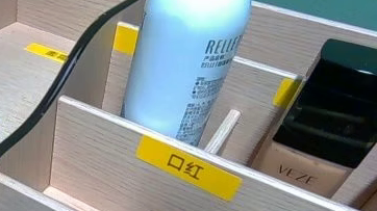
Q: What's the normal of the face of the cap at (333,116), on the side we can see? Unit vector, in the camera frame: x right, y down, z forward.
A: (-0.29, 0.37, -0.88)
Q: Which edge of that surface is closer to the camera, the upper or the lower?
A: The upper edge
